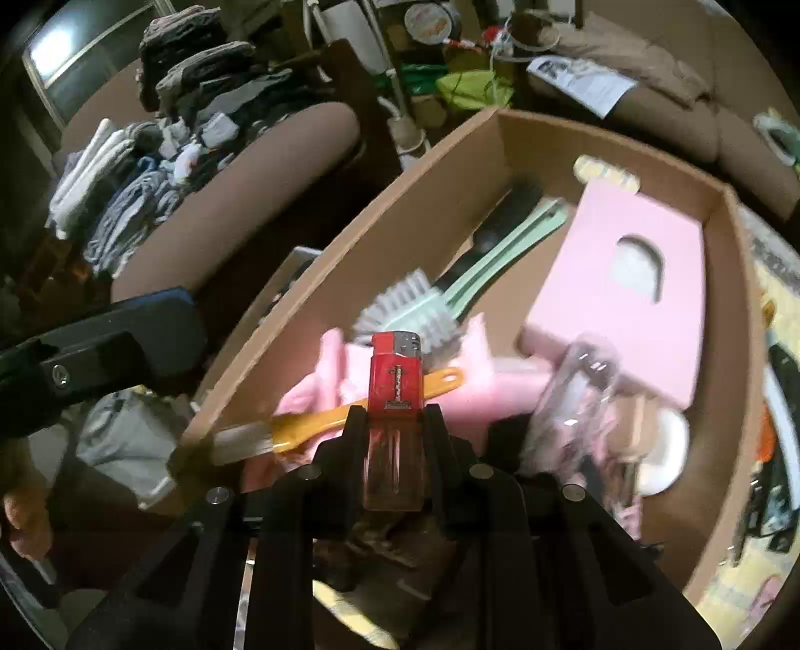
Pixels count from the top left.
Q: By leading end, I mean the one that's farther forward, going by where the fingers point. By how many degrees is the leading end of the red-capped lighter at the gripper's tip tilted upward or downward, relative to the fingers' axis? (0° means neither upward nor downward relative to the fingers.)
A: 44° upward
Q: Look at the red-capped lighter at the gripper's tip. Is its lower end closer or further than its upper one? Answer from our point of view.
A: closer
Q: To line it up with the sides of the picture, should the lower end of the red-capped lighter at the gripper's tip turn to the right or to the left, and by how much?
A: turn it 1° to the right
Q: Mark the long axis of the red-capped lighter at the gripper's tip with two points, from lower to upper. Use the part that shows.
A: (395, 510) and (396, 331)
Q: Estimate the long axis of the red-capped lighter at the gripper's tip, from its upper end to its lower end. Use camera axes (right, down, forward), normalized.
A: [0.00, 0.85, -0.53]
